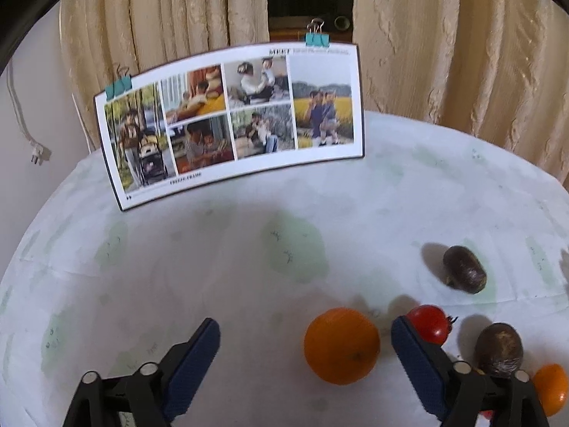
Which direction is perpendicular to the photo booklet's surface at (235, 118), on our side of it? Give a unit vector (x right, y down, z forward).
(0.21, 0.39, -0.90)
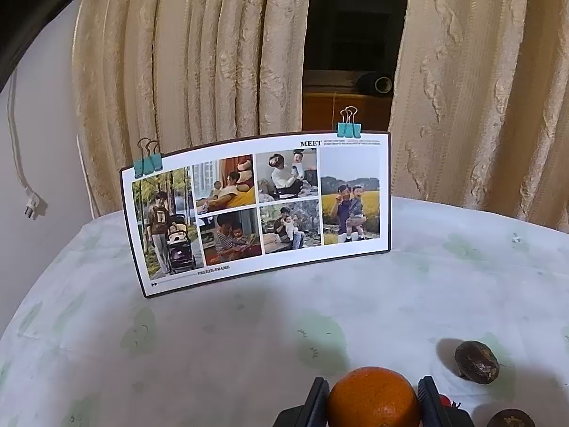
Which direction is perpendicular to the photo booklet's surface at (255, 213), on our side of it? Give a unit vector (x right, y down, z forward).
(0.11, 0.13, -0.99)
